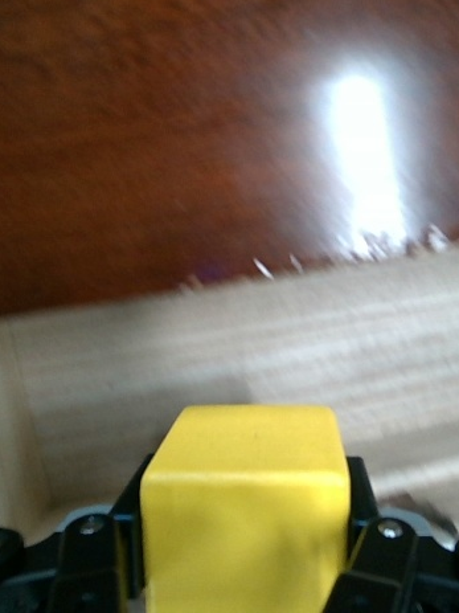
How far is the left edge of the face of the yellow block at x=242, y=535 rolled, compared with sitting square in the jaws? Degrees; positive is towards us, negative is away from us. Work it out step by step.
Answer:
Normal (right, down, forward): (-0.09, 0.10, -0.99)
Line between the fingertips: (0.99, -0.01, -0.11)
Result: 1
